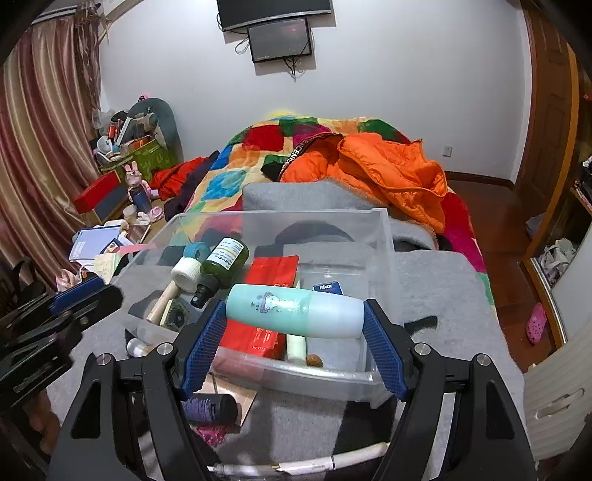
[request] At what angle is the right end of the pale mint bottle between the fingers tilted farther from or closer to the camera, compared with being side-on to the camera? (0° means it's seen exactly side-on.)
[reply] 5° closer.
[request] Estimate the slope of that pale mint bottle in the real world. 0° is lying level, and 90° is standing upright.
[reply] 8°.
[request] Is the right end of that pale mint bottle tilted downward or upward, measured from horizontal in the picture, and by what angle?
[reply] 10° down.
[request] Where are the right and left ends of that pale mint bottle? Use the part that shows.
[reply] 363,321 and 227,298
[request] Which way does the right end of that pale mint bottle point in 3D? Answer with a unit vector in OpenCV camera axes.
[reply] (0.98, 0.13, -0.13)
